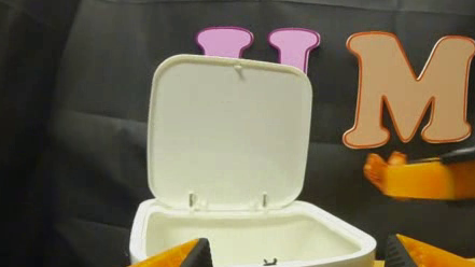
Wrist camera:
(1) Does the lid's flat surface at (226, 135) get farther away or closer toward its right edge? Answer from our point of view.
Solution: Farther away
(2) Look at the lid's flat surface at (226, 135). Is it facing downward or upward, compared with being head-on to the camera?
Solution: Downward
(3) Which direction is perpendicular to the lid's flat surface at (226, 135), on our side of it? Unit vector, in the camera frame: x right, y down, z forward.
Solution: x=0.19, y=0.21, z=-0.96
